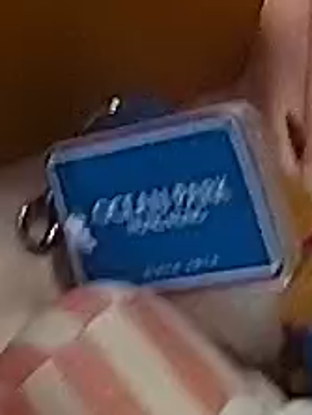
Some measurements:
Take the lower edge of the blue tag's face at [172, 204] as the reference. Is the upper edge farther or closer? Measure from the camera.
Closer
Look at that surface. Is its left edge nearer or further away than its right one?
Further away
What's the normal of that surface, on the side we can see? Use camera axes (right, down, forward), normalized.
(-0.54, 0.34, -0.77)
